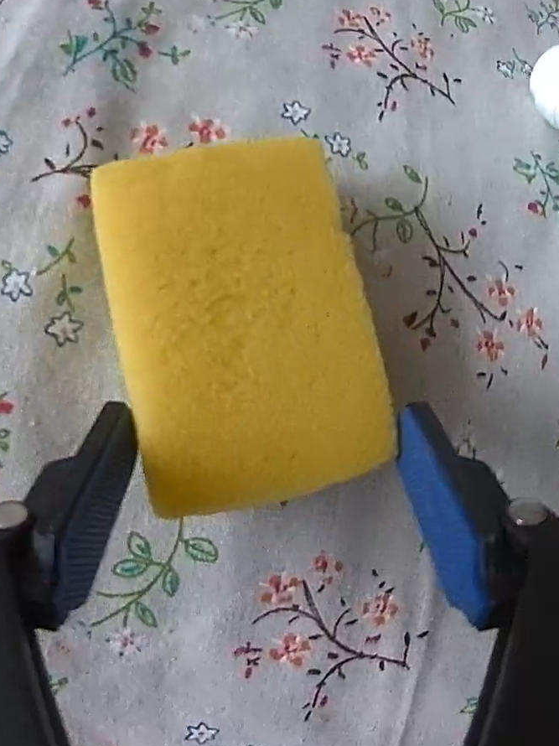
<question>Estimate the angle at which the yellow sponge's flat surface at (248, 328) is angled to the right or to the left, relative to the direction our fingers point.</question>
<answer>12 degrees right</answer>
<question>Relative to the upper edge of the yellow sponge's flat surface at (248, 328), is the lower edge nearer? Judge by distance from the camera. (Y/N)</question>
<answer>Y</answer>
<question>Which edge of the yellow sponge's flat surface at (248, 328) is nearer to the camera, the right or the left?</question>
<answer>left</answer>
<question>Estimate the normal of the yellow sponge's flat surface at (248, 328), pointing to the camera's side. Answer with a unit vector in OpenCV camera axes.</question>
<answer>(0.23, -0.07, -0.97)</answer>
